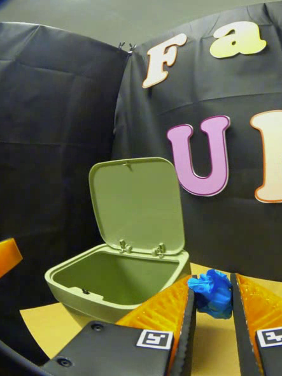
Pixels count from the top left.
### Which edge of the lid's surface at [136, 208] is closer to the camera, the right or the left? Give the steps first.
Normal (right, down, forward): [-0.47, 0.20, -0.86]
Result: the right edge

